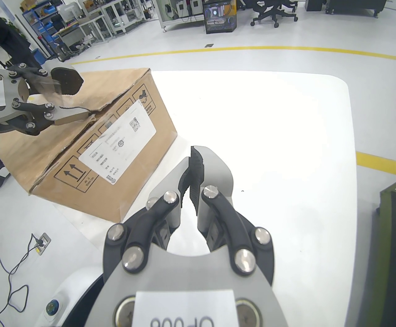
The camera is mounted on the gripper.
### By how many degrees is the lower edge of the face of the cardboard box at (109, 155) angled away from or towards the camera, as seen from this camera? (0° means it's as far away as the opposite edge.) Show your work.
Normal (right, down, forward): [0.88, 0.25, -0.40]
Result: 16° away from the camera

